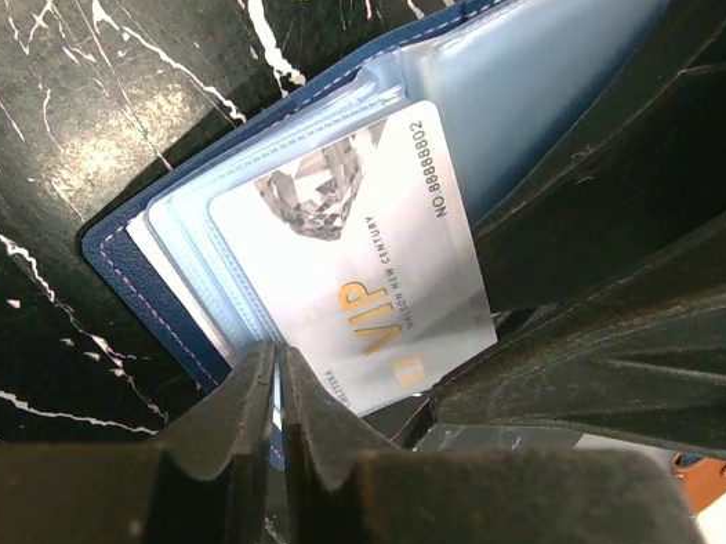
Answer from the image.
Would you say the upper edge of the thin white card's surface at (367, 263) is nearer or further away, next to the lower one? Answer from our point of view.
nearer
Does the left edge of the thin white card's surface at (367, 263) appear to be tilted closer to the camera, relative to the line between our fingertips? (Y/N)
Y
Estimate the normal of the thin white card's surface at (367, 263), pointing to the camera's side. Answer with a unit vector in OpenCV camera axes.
x=0.27, y=0.52, z=-0.81
